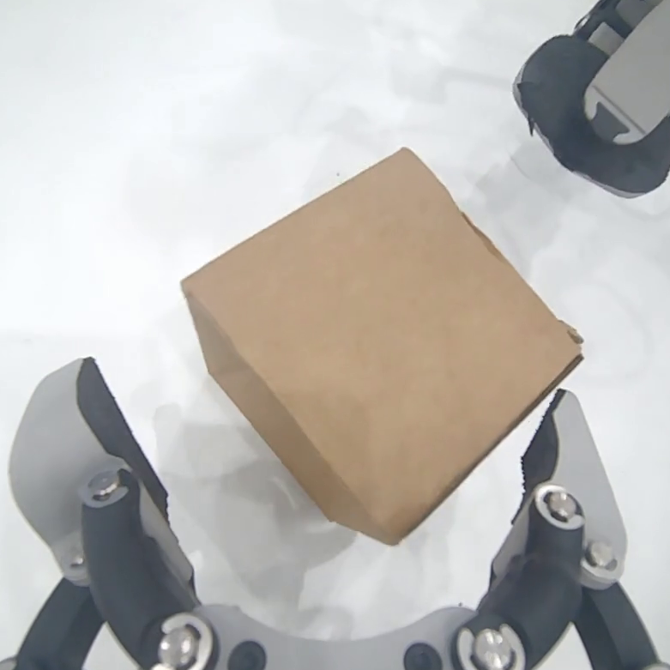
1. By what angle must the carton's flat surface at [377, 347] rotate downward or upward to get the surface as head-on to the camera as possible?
turn it down by 20 degrees
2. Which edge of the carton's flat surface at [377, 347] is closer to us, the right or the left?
left
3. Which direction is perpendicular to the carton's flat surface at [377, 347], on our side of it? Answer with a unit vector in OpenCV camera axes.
x=0.20, y=-0.35, z=-0.91
